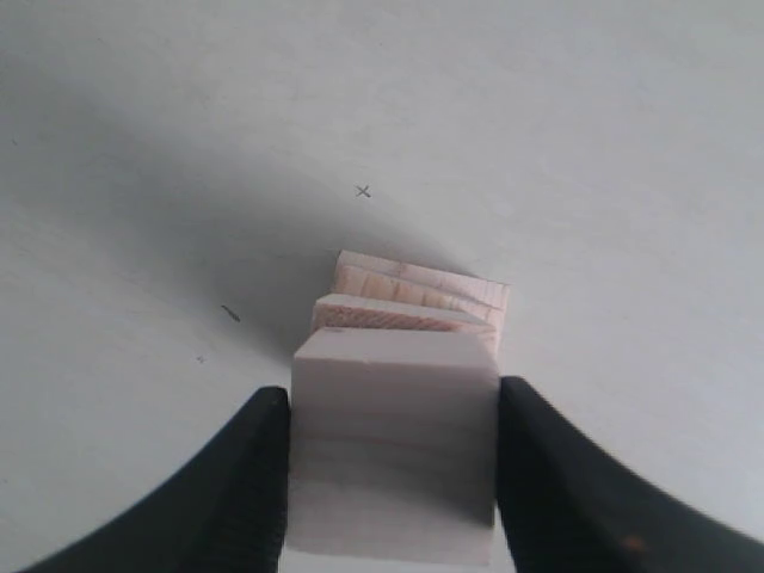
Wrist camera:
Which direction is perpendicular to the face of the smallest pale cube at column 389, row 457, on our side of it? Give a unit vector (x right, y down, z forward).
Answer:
(-0.04, 0.06, -1.00)
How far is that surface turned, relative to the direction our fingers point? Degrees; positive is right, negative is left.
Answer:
-4
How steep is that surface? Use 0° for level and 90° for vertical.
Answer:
2 degrees
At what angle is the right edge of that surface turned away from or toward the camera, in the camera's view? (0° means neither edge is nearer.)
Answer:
Toward by 2 degrees
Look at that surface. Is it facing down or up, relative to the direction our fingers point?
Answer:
Up
